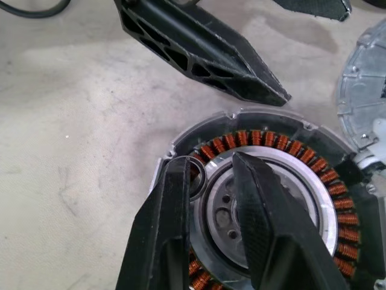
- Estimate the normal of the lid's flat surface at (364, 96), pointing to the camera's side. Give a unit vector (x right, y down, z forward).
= x=-0.45, y=-0.27, z=-0.85
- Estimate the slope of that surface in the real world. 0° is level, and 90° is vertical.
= 24 degrees.
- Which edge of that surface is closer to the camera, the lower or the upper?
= Lower.
